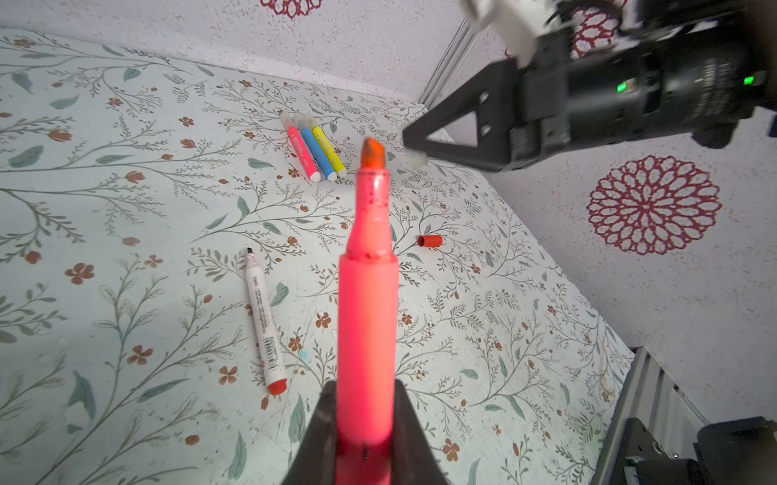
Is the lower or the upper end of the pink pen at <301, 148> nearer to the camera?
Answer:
lower
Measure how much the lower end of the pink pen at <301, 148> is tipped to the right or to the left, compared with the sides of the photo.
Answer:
right by 26°
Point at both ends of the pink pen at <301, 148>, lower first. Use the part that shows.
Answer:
<317, 182> and <282, 111>
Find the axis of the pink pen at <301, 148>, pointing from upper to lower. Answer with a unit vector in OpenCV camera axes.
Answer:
x=0.48, y=0.80, z=-0.36
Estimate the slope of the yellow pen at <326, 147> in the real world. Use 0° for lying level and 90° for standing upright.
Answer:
1°
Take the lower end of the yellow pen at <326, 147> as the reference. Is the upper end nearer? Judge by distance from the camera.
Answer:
no
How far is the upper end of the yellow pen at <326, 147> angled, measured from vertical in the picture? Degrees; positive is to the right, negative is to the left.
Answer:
-32
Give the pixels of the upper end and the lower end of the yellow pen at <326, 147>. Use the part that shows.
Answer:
<306, 114> and <345, 176>
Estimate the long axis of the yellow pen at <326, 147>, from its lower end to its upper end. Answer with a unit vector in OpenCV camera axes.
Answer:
x=-0.52, y=-0.79, z=0.33
